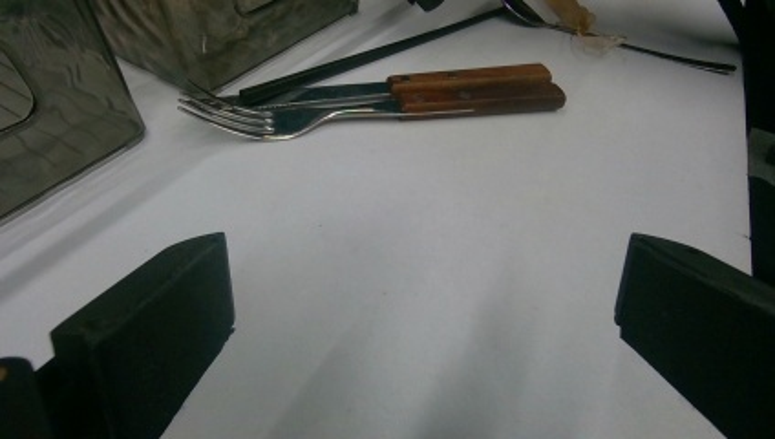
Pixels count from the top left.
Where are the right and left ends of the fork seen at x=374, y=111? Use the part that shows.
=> x=565, y=92 and x=183, y=131
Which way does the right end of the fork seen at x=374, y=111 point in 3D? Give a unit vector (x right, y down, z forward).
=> x=0.97, y=-0.15, z=0.18
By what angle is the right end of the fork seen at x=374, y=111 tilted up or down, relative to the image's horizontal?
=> 6° up
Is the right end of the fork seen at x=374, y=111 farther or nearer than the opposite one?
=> farther
